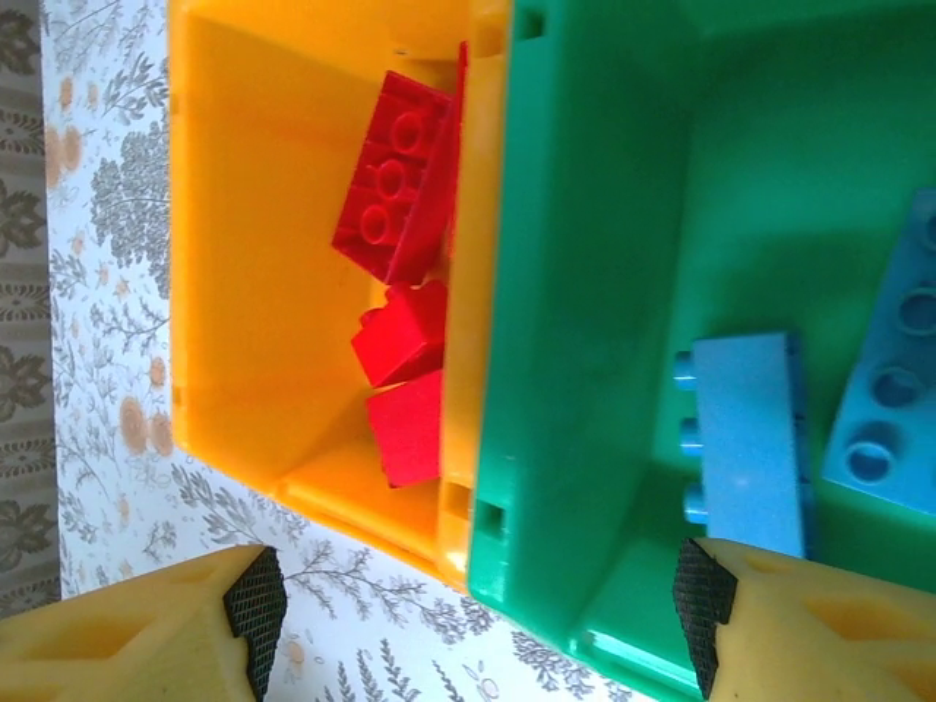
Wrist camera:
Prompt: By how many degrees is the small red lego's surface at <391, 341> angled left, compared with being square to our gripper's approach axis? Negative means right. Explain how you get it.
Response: Normal (right, down, forward): (-0.63, 0.05, -0.78)
Fingers: (0.00, -0.42, 0.91)
Result: 41

